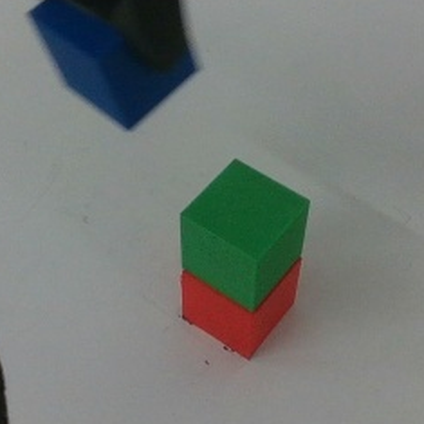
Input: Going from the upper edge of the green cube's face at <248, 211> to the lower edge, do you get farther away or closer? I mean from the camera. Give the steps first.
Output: Normal (right, down, forward): x=0.02, y=-0.58, z=-0.81
Result: Closer
